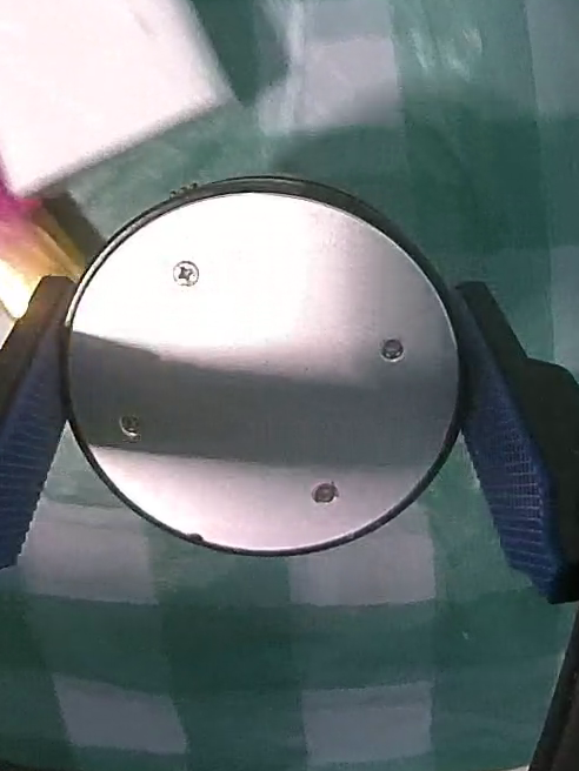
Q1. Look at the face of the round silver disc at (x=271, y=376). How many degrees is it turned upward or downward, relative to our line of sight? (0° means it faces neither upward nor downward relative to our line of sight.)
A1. down by 15°

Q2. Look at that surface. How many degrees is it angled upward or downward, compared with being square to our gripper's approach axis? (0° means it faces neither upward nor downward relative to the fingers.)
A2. up by 20°

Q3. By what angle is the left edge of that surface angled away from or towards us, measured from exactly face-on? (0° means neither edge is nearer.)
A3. away by 2°

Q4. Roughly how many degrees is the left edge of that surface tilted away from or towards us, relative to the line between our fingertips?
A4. away by 3°

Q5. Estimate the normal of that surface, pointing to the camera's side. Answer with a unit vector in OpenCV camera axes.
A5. [-0.01, 0.28, -0.96]

